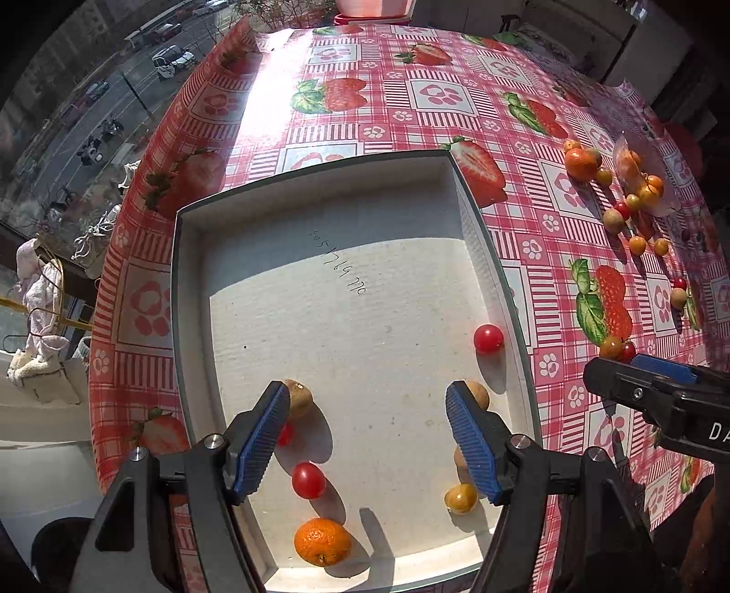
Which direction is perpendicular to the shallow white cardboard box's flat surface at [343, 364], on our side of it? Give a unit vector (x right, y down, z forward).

(0.00, -0.26, -0.97)

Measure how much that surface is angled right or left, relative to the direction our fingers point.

1° left

